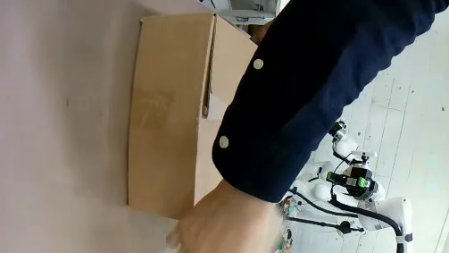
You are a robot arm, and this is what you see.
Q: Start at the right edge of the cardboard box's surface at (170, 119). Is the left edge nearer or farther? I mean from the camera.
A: farther
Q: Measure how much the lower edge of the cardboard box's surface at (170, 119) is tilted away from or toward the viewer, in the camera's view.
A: 3° away from the viewer
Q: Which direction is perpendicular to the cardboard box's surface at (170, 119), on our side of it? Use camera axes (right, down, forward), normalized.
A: (-0.40, 0.05, -0.91)
